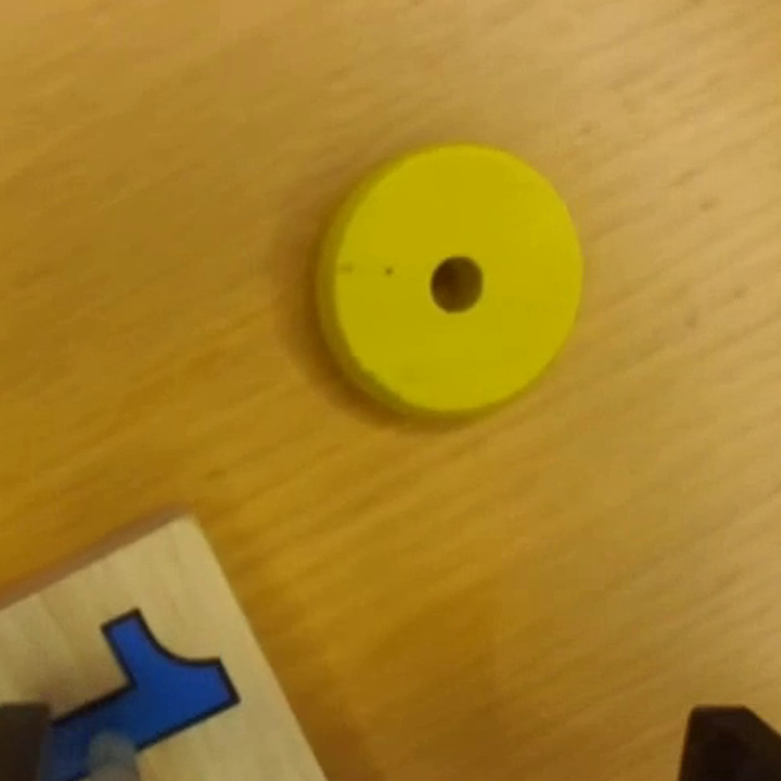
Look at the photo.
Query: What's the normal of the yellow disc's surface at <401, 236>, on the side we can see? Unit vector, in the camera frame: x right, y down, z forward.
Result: [0.30, 0.05, -0.95]
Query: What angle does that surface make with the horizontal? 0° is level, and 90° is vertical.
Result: 1°
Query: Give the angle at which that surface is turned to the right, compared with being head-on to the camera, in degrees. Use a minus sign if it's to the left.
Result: 18
